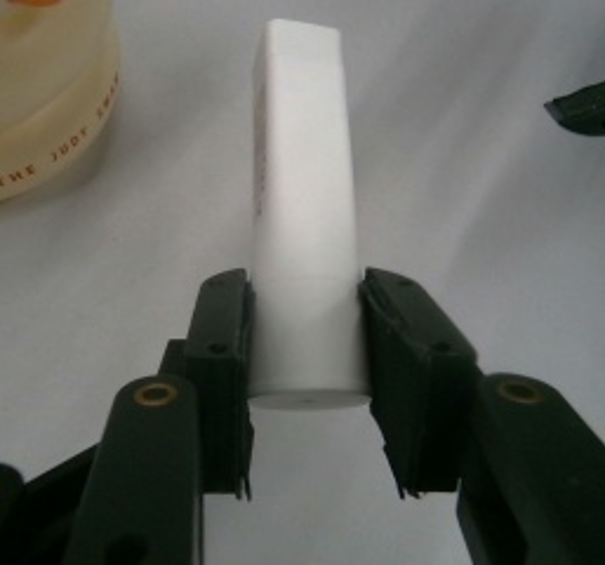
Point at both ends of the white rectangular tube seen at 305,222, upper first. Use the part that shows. 303,20 and 307,408
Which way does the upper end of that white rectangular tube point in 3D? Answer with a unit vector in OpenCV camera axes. [-0.01, -0.94, 0.35]
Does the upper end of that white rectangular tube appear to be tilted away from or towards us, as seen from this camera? Away from us
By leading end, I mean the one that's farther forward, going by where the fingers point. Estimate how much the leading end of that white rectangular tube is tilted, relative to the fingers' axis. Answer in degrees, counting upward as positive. 52
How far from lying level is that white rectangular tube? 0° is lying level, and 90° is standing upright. 2 degrees
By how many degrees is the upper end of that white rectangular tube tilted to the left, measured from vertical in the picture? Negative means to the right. 1
